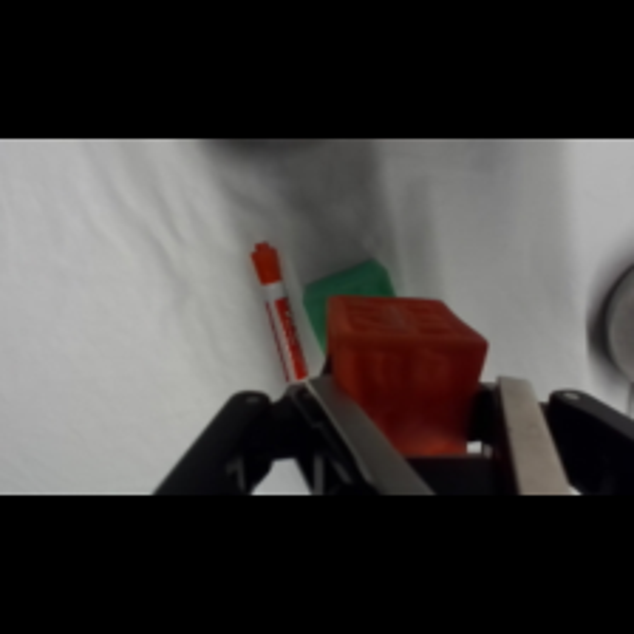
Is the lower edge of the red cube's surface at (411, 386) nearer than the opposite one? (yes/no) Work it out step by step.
Normal (right, down, forward): (0.05, 0.26, -0.96)
Result: No.
